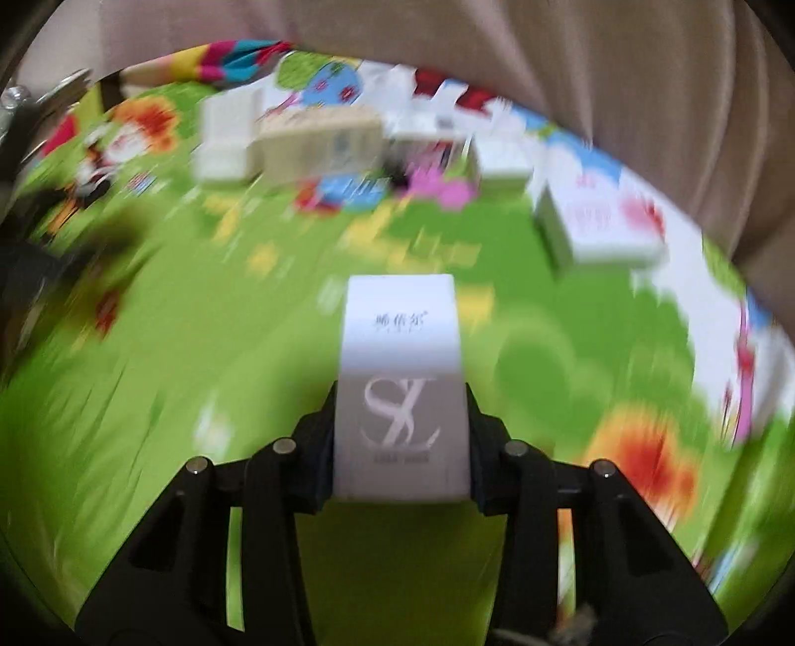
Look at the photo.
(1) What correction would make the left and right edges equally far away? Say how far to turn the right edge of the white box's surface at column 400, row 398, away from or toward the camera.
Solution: 0°.
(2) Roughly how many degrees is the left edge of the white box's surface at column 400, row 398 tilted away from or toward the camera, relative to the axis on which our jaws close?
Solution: 0°.
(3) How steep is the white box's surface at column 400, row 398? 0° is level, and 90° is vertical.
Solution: 7°.
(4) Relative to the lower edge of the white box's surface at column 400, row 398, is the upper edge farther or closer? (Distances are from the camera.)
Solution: Farther.
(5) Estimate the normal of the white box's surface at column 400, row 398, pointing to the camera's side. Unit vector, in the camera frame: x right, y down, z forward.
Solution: (-0.01, -0.60, -0.80)
